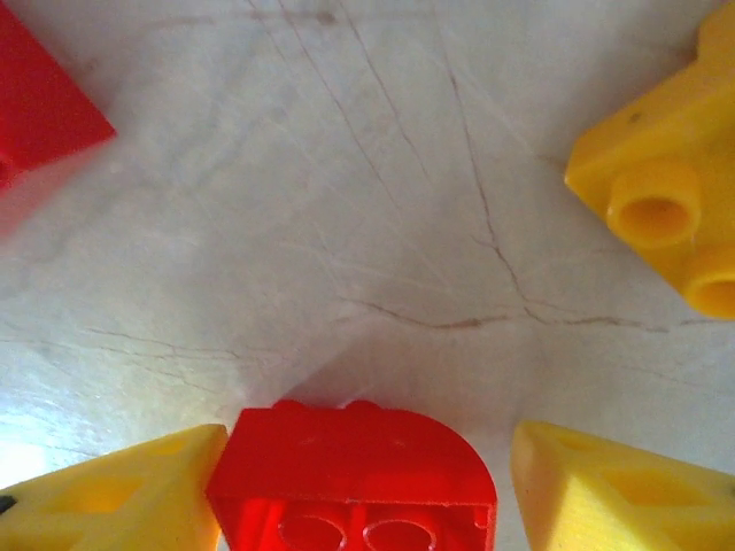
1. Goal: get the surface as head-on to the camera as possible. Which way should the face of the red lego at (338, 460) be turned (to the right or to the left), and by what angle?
turn it to the right by 4°
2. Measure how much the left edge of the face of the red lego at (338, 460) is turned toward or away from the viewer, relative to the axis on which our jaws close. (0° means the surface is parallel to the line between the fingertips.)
away from the viewer by 1°
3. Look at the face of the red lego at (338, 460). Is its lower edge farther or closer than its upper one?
closer
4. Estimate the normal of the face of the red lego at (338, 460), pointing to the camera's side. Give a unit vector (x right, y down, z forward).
x=-0.02, y=-0.90, z=-0.43
